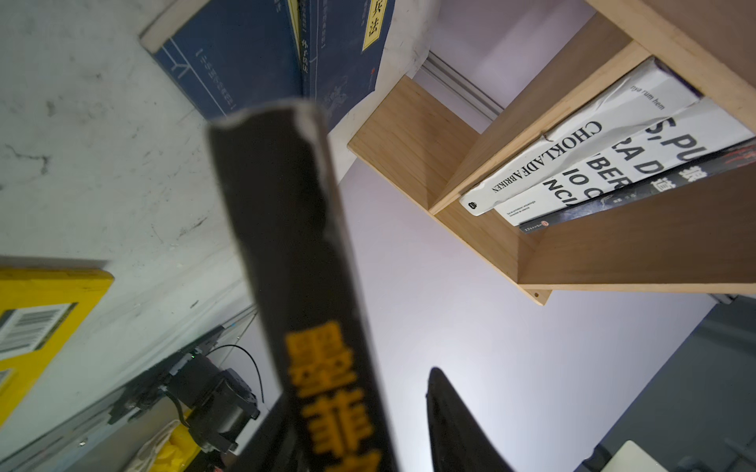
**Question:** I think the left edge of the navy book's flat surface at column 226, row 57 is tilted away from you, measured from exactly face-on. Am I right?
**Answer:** no

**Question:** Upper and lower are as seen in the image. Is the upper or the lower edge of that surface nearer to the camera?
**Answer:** upper

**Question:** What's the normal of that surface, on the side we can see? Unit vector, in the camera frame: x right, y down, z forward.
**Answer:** [0.79, 0.62, 0.01]

